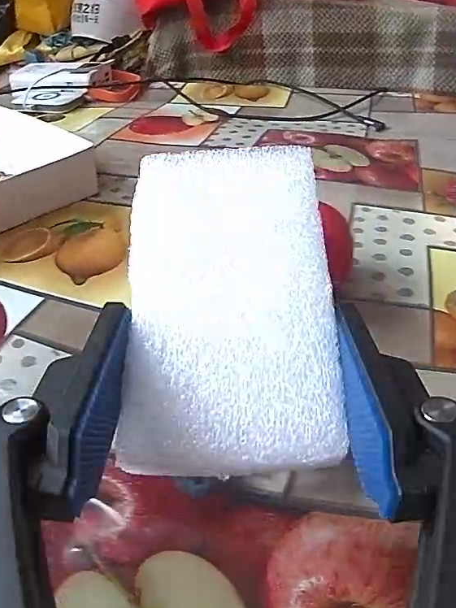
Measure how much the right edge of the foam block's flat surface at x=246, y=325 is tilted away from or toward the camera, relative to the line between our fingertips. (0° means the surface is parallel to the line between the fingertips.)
4 deg toward.
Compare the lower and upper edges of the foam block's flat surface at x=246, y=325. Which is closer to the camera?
Lower.
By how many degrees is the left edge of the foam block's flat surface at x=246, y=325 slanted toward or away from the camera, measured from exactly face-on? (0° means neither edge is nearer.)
2 deg away.
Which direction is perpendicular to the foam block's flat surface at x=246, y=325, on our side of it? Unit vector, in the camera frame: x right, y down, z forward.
x=-0.06, y=-0.43, z=-0.90
